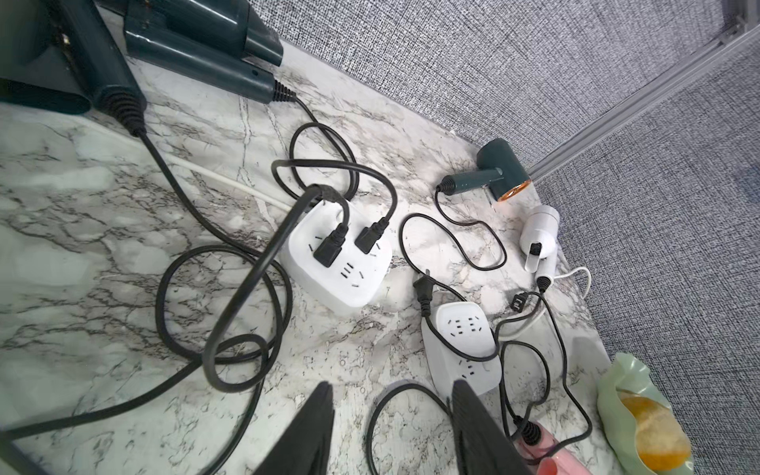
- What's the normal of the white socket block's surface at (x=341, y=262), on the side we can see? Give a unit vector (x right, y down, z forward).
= x=0.54, y=-0.45, z=-0.71
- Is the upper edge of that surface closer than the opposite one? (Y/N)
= N
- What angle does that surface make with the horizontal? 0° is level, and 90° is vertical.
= 1°
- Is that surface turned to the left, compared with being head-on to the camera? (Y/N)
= N
